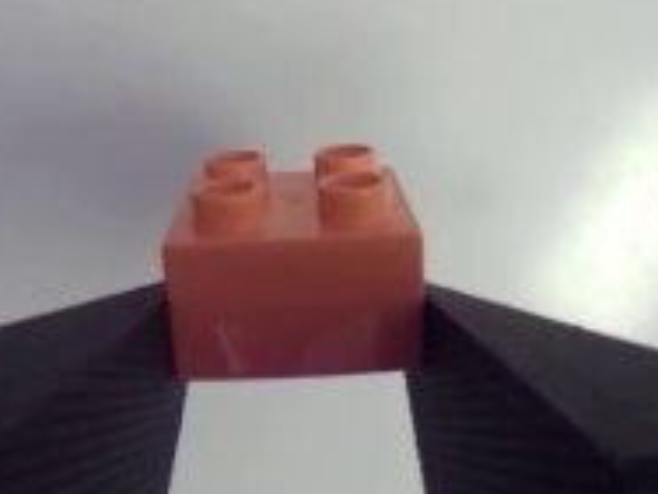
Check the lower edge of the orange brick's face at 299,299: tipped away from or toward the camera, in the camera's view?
away

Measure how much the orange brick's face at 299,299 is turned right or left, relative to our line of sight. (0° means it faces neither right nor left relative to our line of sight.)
right by 1 degree

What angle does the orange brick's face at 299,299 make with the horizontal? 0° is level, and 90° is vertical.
8 degrees

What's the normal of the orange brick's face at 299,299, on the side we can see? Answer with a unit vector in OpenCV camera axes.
(0.05, 0.35, -0.94)

